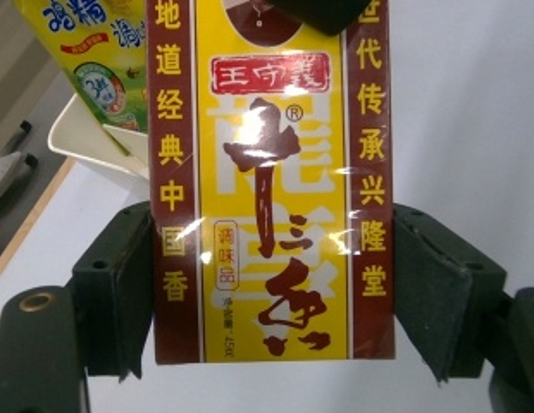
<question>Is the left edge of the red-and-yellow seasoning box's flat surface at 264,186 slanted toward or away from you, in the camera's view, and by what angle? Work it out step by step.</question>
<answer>Normal (right, down, forward): [0.05, 0.03, -1.00]
Result: toward me by 3°</answer>
